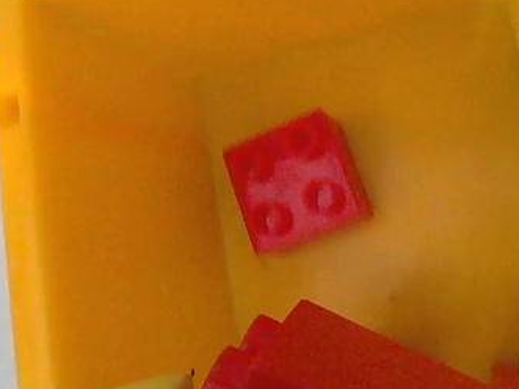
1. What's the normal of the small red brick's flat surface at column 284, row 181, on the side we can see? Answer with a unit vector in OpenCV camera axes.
(-0.32, 0.01, -0.95)
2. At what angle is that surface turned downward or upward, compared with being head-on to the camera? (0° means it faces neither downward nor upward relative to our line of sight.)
1° upward
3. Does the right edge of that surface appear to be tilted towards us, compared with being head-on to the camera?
yes
